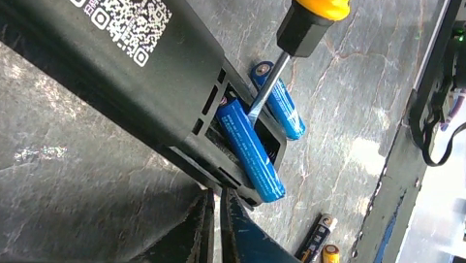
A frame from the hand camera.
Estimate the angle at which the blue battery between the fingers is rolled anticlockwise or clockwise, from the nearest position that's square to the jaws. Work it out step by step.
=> Ends: upper <225, 100>; lower <275, 200>
Axis, lower to upper (right, down, forward): [-0.41, -0.81, -0.41]
Fingers: [-0.03, -0.74, 0.68]
Result: Anticlockwise by 27 degrees
